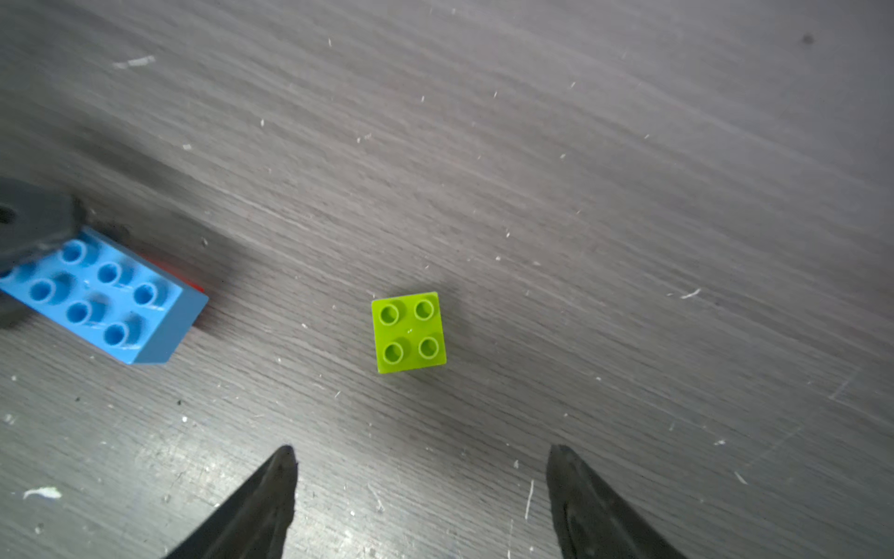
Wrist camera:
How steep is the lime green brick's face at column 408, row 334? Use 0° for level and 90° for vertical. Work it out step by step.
Normal (right, down, forward): (0.10, -0.14, -0.98)
Up: (0.07, -0.20, -0.98)
Result: 4°
